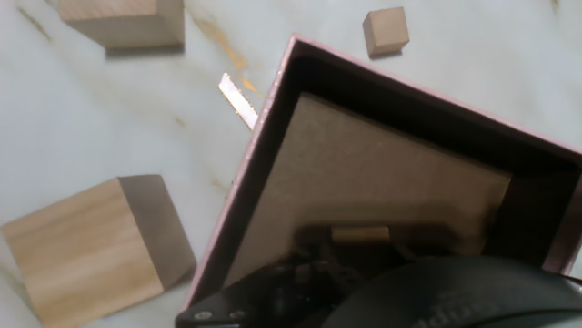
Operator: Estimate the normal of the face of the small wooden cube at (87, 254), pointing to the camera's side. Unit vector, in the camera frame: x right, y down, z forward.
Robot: [-0.03, 0.01, -1.00]
